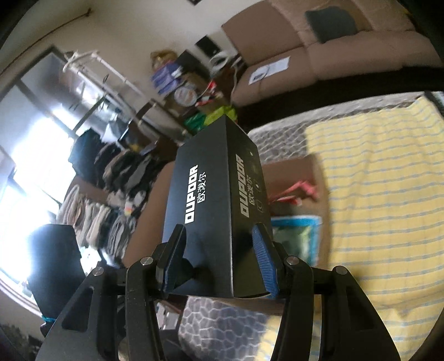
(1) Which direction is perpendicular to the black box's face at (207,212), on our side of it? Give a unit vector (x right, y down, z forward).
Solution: x=-0.58, y=-0.46, z=-0.68
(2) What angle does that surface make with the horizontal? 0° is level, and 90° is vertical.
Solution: 7°
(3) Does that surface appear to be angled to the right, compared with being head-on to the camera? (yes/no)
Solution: no
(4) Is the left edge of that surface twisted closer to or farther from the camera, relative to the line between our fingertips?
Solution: farther
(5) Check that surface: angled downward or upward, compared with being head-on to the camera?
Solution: up
